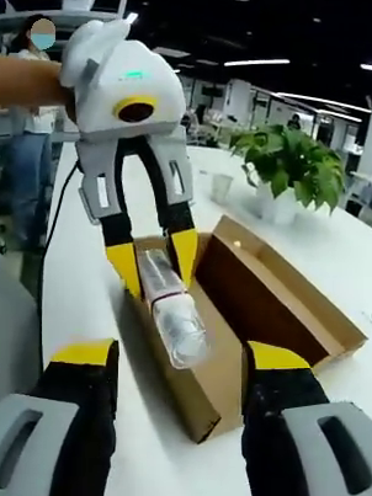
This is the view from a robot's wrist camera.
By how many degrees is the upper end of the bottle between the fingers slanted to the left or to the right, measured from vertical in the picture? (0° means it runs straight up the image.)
left by 23°
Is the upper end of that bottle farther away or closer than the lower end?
farther away
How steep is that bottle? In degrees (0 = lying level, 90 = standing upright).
2°
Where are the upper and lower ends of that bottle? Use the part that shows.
147,249 and 195,365
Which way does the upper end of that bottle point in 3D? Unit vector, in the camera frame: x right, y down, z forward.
[-0.33, -0.51, 0.79]
